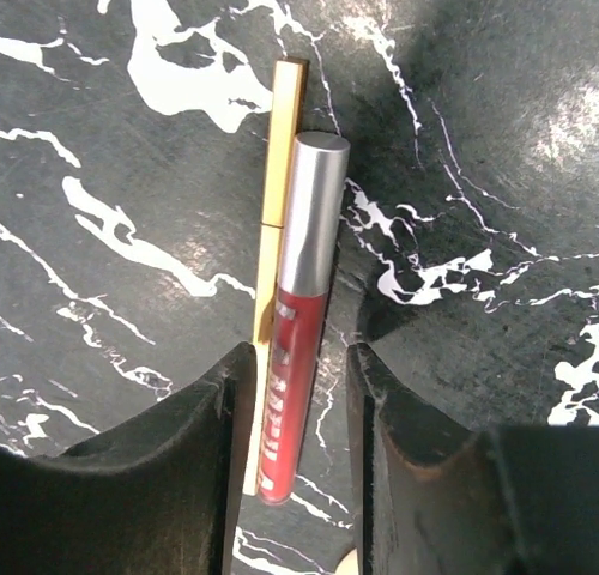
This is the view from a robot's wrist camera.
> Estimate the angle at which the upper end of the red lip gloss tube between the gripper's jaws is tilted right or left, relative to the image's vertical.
right by 8 deg
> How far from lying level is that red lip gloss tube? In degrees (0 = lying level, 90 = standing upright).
2 deg
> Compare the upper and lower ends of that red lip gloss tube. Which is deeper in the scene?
lower
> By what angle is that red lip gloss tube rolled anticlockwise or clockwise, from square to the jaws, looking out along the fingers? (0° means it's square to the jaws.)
clockwise by 8 deg
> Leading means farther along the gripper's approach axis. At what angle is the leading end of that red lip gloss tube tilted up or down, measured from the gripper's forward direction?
up by 72 deg
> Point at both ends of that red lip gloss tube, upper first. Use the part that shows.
(324, 132) and (273, 504)
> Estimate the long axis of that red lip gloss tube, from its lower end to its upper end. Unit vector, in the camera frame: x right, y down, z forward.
(0.11, -0.85, -0.52)
